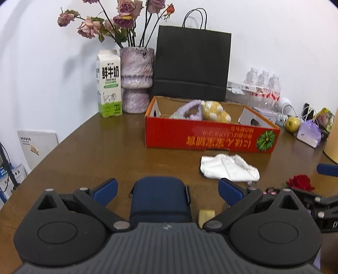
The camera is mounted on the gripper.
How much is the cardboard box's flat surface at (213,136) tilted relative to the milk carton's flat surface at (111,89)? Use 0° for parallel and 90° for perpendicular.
36°
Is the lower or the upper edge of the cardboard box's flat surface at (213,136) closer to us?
upper
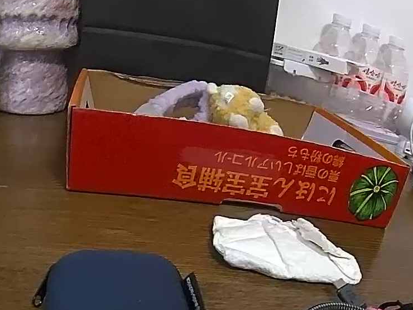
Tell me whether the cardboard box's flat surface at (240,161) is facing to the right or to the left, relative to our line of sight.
right
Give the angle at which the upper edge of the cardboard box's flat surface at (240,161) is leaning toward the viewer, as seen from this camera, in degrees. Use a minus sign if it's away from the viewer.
24
